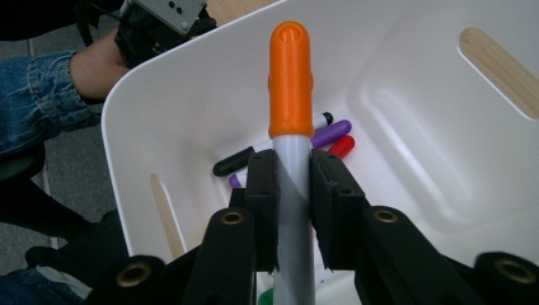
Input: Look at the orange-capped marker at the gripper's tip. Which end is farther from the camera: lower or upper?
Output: Upper.
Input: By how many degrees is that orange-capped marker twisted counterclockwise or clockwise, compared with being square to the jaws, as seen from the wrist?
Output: 0 degrees.
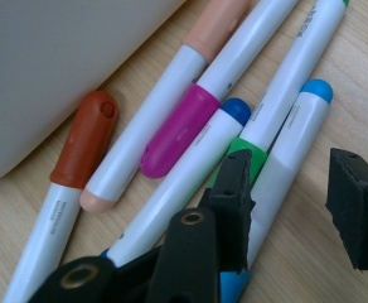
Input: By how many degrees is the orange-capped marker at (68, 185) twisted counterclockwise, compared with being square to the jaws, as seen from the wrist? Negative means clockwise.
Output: -18
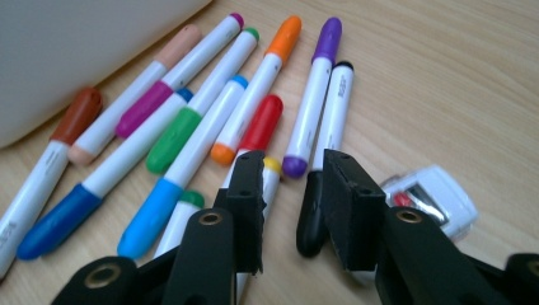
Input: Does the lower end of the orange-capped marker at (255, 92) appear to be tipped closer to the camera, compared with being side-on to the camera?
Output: Yes.
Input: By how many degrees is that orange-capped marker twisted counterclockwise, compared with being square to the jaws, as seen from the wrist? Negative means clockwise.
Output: -31
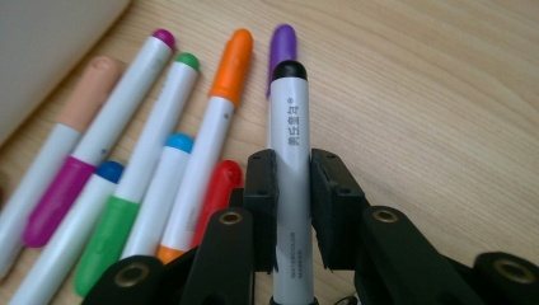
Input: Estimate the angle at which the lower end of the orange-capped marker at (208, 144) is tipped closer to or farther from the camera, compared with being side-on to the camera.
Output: Closer by 13 degrees.
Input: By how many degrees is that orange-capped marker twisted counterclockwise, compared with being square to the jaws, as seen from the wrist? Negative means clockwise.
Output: -17
